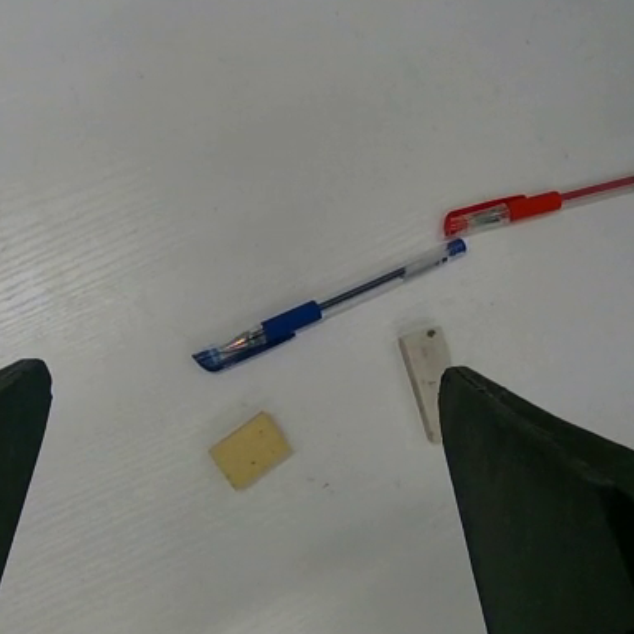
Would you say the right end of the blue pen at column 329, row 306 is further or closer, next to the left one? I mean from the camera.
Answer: further
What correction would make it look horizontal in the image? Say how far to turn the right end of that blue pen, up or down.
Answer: turn it down by 25 deg
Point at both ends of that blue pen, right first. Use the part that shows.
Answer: column 464, row 243 and column 198, row 367
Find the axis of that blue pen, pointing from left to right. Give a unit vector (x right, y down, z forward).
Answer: [0.88, -0.41, 0.24]
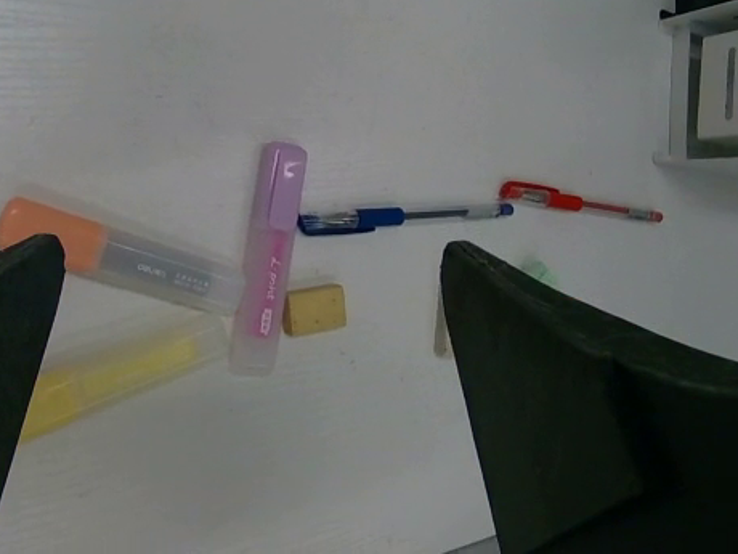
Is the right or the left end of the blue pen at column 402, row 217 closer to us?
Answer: left
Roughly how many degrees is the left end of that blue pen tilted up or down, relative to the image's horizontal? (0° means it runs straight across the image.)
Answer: down by 5 deg
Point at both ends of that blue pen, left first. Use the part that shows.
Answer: column 299, row 225 and column 512, row 208
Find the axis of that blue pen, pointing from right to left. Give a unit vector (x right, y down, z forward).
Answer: [-0.82, 0.12, -0.56]
